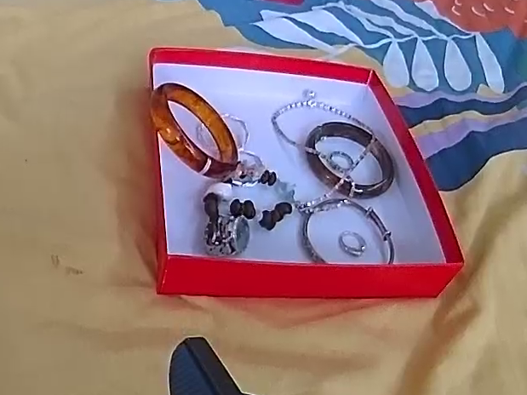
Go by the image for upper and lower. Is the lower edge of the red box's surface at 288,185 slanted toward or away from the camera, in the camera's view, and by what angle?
45 degrees toward the camera

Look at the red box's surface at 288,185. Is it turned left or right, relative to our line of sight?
Right

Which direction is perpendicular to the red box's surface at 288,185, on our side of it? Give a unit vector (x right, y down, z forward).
x=0.24, y=-0.67, z=-0.70

